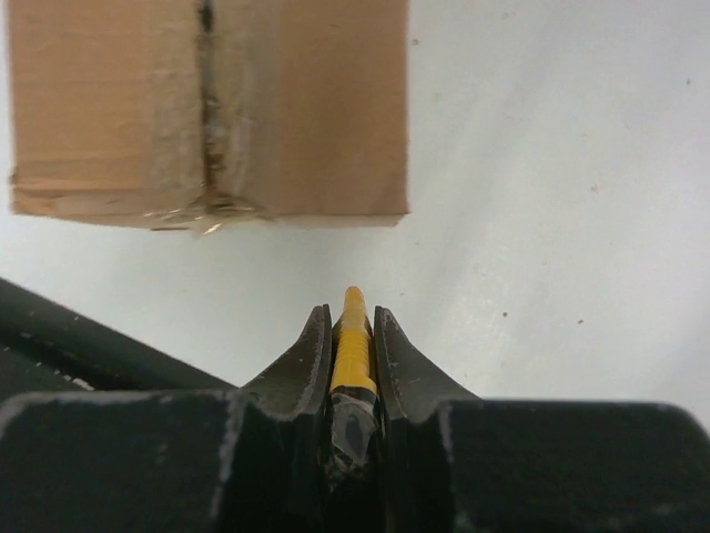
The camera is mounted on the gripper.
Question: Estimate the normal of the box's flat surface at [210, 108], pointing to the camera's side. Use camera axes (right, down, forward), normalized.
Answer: [-0.07, 0.03, -1.00]

